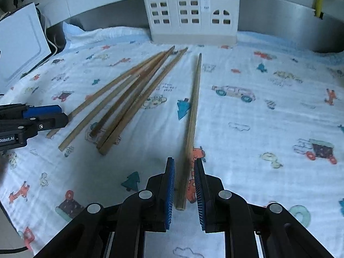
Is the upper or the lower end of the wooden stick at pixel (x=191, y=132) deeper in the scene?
Upper

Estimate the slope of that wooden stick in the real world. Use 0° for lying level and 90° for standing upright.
1°

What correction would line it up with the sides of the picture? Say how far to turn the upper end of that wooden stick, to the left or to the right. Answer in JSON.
{"turn": "left", "degrees": 7}

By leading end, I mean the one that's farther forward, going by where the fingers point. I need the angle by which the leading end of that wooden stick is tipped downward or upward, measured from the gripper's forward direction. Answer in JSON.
{"direction": "up", "degrees": 34}

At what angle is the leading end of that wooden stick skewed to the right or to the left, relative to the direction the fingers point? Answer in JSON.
{"direction": "right", "degrees": 9}

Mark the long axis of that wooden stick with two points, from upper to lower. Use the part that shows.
(x=200, y=53) and (x=180, y=209)

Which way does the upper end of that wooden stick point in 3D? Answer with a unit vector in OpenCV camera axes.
x=0.17, y=-0.78, z=0.60

